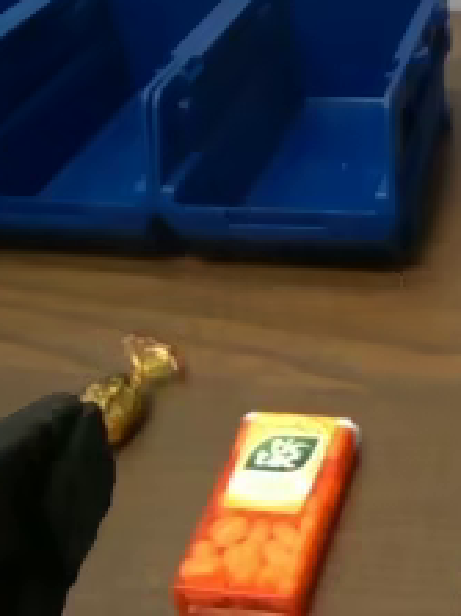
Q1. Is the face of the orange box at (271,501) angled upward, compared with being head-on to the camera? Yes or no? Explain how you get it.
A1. Normal (right, down, forward): (-0.19, -0.75, -0.64)
Result: Yes.

